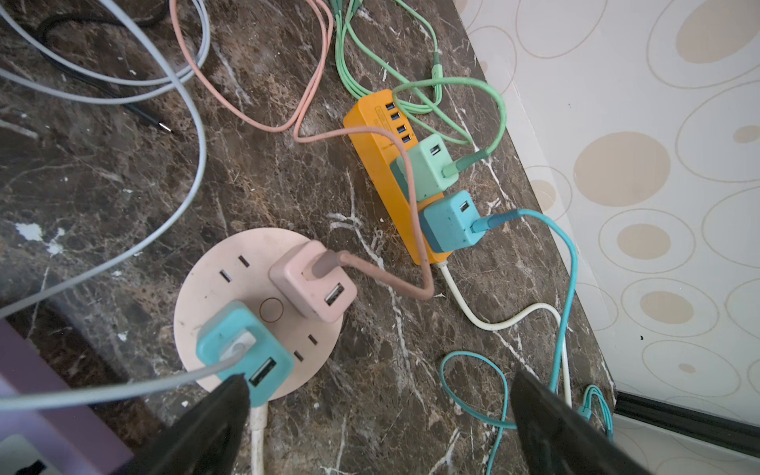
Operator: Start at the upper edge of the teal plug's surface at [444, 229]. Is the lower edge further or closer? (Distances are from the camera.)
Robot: further
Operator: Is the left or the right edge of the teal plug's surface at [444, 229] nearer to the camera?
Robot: the right edge
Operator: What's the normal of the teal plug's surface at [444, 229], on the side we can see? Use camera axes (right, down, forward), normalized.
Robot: (-0.67, 0.49, -0.55)
